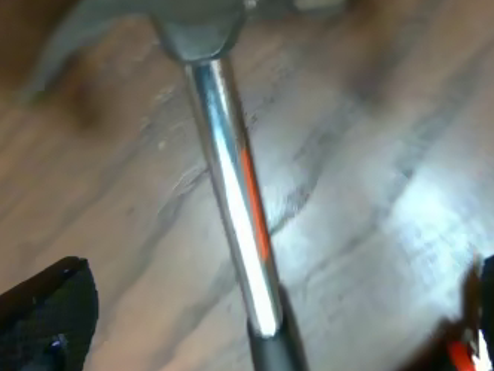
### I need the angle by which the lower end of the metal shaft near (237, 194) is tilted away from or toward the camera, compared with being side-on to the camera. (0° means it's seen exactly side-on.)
34 degrees away from the camera

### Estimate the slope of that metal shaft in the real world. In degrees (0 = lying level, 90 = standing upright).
1 degree

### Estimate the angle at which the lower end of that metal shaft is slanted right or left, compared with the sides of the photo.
14 degrees right

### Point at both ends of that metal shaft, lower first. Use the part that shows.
(274, 335) and (204, 62)

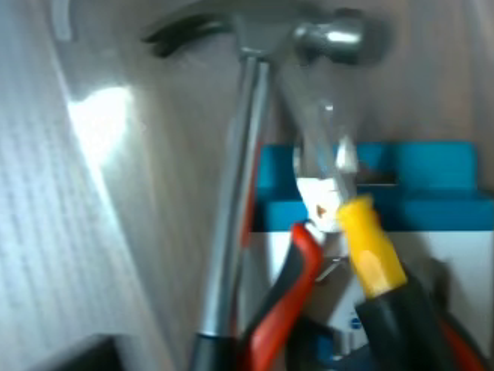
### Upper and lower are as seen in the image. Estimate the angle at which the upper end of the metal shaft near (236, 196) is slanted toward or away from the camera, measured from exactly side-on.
9 degrees away from the camera

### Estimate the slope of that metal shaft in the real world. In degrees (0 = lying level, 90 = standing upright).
16 degrees

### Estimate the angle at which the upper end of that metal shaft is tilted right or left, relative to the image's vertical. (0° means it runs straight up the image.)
10 degrees right

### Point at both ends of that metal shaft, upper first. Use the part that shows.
(260, 59) and (212, 336)

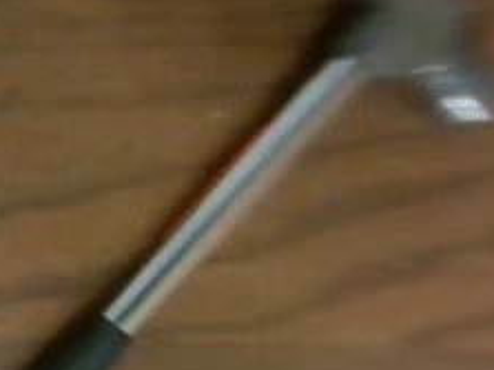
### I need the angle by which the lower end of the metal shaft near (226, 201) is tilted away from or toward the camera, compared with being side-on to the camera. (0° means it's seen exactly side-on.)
6 degrees toward the camera

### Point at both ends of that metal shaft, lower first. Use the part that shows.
(115, 325) and (354, 57)

